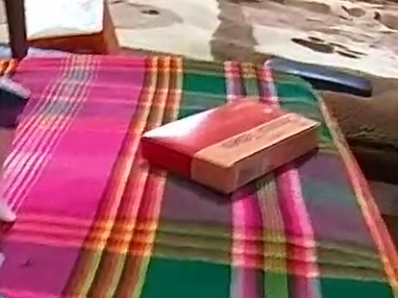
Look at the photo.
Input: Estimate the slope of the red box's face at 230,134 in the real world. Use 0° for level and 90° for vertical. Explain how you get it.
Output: Normal (right, down, forward): [0.07, -0.92, -0.38]
Up: [0.08, -0.92, -0.38]
Result: 0 degrees
